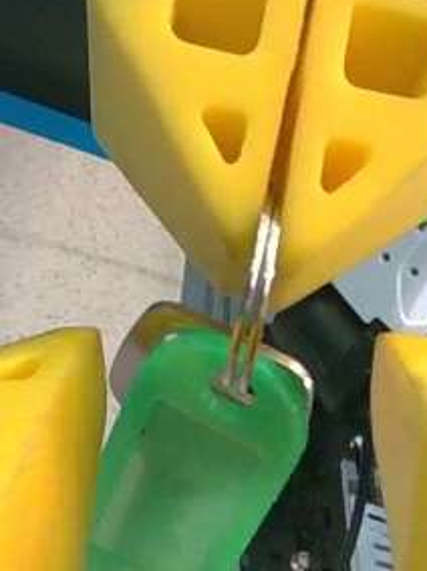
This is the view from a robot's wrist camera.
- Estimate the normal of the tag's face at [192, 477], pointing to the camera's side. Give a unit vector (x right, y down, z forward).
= [0.04, 0.48, -0.87]
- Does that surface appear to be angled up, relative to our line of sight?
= no
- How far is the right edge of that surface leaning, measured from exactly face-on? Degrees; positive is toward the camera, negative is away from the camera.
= -1
